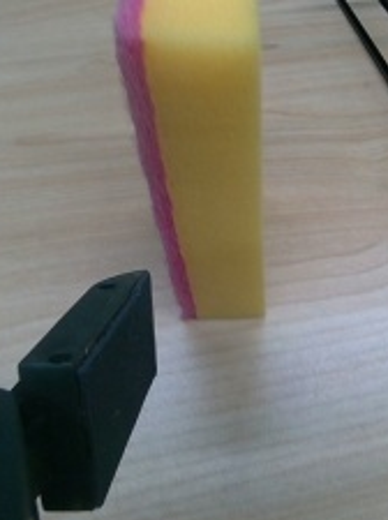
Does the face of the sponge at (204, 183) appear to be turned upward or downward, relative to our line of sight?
Down
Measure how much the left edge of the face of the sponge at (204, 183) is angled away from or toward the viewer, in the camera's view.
3° away
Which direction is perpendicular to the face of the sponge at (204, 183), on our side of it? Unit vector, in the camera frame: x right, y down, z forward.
[-0.04, 0.80, -0.60]
